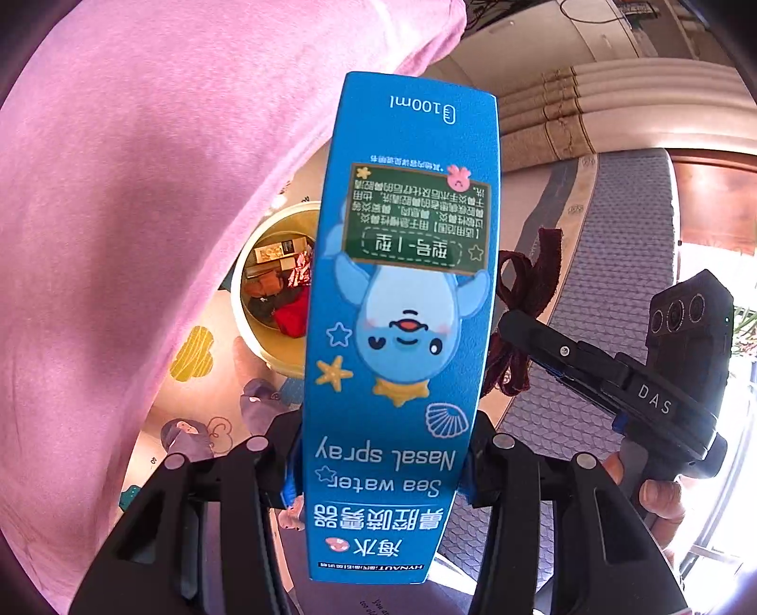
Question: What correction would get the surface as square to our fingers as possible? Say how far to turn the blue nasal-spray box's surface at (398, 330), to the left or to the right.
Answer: Turn it 2 degrees to the left.

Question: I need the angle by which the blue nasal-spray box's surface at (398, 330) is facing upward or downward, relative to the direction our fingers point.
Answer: 10 degrees upward.

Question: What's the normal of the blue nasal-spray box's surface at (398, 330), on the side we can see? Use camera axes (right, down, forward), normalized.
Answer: [0.04, 0.07, -1.00]

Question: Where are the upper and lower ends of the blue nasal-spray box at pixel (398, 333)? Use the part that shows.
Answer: (417, 74) and (367, 589)

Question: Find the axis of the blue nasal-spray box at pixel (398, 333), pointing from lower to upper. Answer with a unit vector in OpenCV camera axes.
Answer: [0.09, -0.99, -0.06]

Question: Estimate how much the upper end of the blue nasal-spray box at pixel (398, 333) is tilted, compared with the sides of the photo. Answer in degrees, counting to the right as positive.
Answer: 6

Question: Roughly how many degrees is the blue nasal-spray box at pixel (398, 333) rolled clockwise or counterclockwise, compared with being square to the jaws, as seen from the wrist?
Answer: 5 degrees clockwise.

